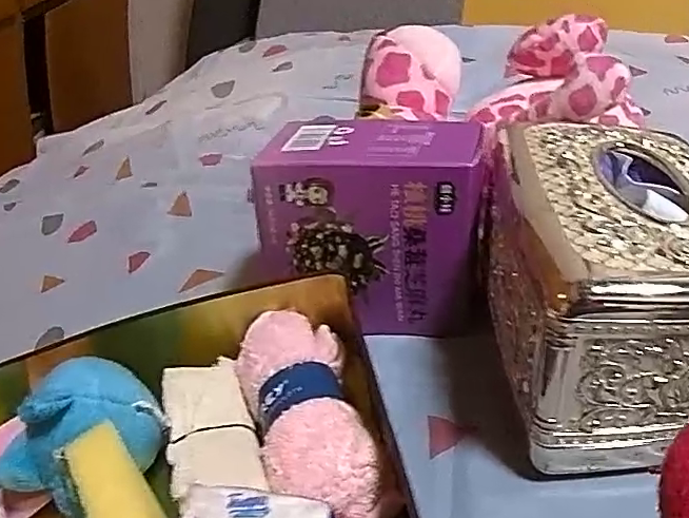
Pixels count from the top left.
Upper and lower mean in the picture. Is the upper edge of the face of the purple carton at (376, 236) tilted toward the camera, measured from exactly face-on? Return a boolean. True
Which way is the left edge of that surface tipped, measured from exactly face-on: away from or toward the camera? Away
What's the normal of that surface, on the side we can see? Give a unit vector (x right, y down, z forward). x=-0.23, y=0.51, z=-0.83
